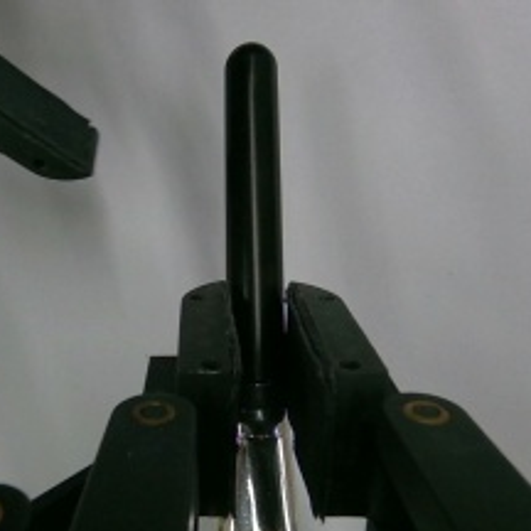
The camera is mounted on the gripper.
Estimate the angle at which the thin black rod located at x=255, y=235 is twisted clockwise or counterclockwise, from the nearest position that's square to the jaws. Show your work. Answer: Ends: upper x=249, y=45; lower x=260, y=414
Axis, lower to upper (right, down, forward): x=-0.03, y=-1.00, z=0.09
Fingers: x=-0.10, y=-0.26, z=0.96
Result: CCW by 2°
